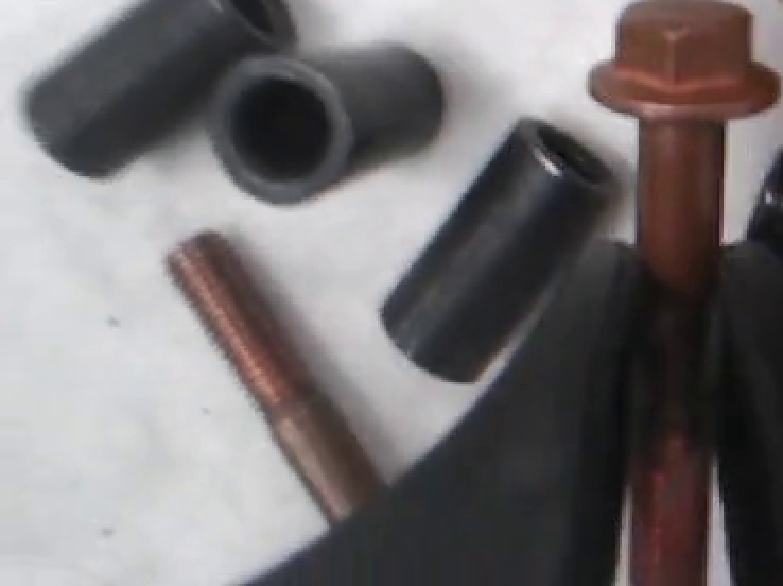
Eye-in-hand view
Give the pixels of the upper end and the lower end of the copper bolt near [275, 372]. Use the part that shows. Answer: [192, 238] and [359, 508]
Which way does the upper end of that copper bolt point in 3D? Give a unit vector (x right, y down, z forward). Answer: [-0.55, -0.84, 0.04]
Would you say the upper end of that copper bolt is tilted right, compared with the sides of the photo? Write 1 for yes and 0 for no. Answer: 0
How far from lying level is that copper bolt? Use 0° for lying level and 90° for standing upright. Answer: 8°
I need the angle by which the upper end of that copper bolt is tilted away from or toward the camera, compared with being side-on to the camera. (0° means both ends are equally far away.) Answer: away by 3°
